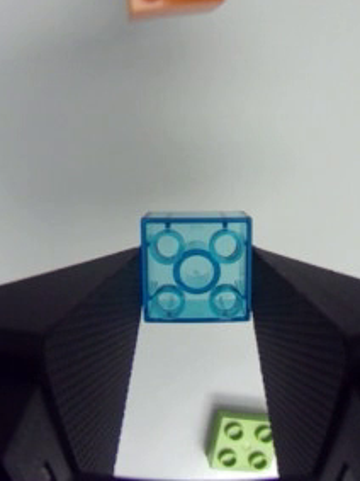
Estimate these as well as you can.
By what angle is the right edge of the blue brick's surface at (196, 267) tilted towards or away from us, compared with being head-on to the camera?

0°

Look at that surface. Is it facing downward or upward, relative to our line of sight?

Down

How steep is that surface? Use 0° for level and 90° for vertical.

17°

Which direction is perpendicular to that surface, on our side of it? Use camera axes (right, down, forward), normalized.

(-0.04, 0.10, -0.99)

